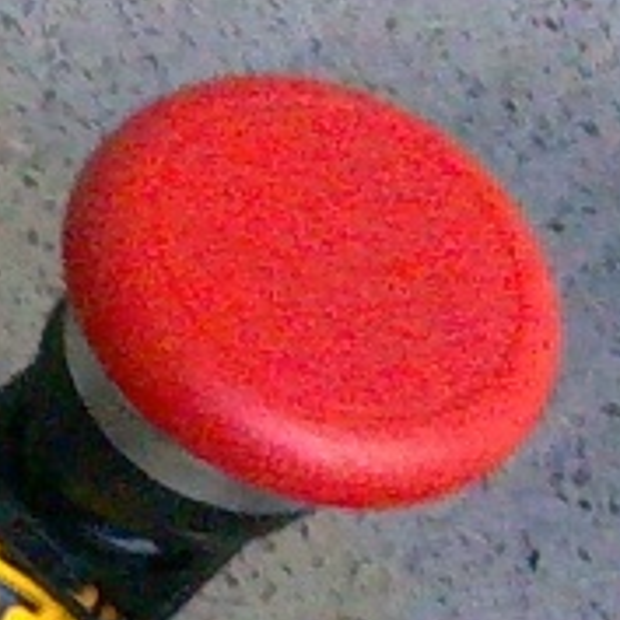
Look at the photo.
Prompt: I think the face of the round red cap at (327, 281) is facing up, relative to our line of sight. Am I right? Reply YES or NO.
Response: YES

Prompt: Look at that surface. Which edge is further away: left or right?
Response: Right

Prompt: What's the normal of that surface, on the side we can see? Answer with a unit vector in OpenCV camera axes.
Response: (0.47, -0.50, -0.73)

